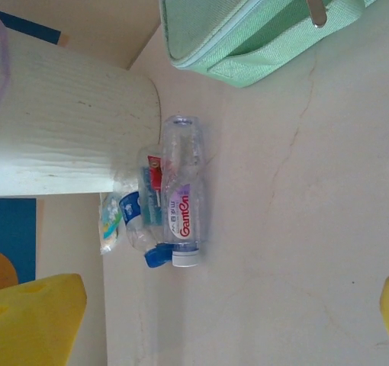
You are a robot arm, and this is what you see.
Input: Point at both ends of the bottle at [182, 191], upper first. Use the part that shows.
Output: [181, 116] and [184, 266]
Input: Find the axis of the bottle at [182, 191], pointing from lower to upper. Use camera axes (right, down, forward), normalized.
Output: (-0.02, -1.00, 0.09)
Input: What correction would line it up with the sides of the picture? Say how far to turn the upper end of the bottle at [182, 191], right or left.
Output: turn it right by 1°
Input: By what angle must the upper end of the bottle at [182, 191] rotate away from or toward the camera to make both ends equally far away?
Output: turn it toward the camera by 4°
